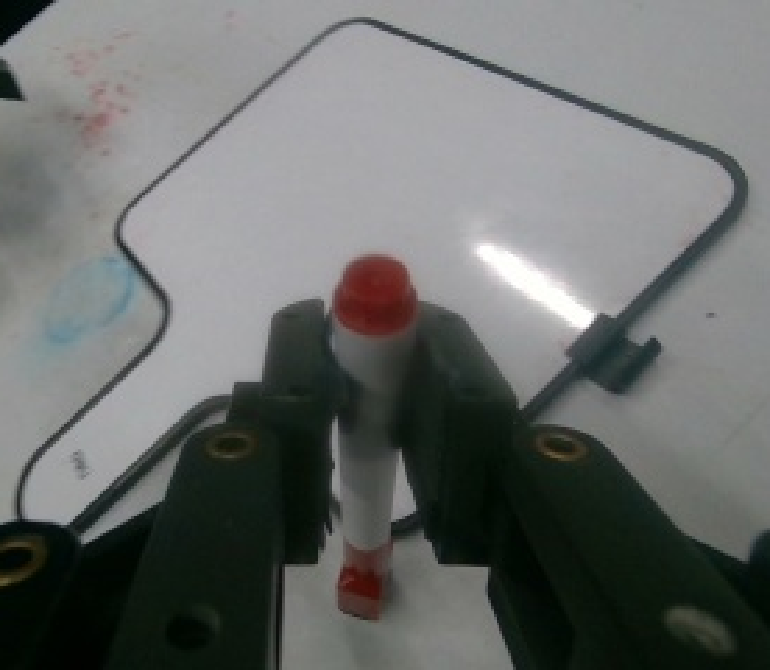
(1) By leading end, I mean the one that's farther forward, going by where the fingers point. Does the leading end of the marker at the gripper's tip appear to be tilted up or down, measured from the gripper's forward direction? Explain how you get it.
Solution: Ends: lower [366, 618]; upper [376, 255]
Axis, upper to lower (right, down, forward): (-0.03, 0.79, 0.61)
Fingers: (-0.11, -0.31, 0.94)
Result: down
